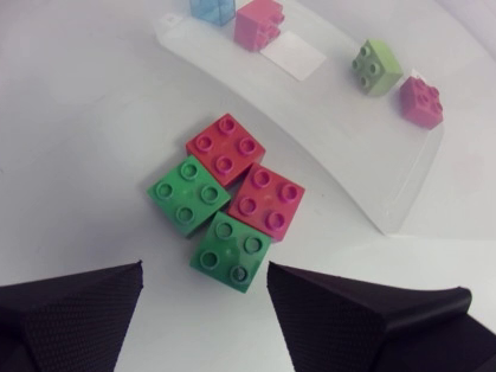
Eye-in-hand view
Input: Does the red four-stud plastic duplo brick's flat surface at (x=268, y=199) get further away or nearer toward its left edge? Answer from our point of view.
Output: nearer
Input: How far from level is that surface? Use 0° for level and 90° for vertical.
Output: 4 degrees
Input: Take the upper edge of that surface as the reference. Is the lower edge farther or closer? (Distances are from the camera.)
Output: closer
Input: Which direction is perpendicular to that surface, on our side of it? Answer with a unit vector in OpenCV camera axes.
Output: (0.18, -0.29, -0.94)
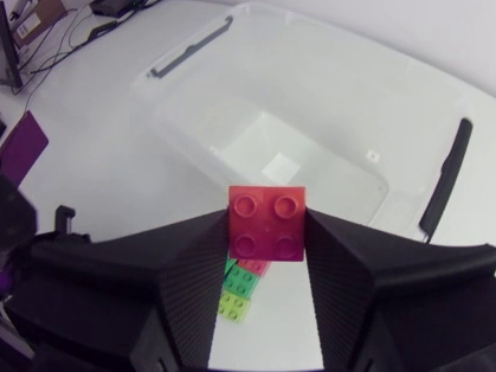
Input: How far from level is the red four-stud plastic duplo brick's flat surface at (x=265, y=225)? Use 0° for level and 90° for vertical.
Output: 26 degrees
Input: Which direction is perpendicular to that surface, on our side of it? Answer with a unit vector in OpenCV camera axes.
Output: (-0.12, 0.02, -0.99)
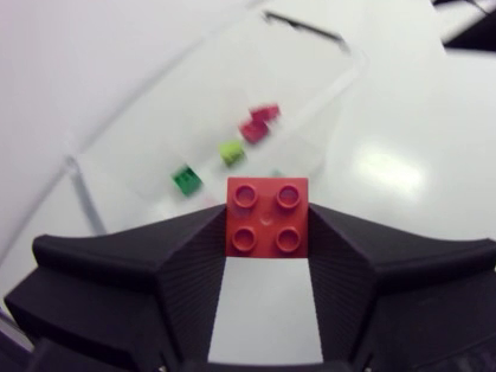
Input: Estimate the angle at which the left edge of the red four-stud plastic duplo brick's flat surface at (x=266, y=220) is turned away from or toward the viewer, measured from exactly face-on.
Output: 2 degrees away
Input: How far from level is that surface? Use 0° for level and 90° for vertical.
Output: 19 degrees
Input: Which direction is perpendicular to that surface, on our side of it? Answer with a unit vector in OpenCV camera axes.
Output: (-0.10, -0.15, -0.98)
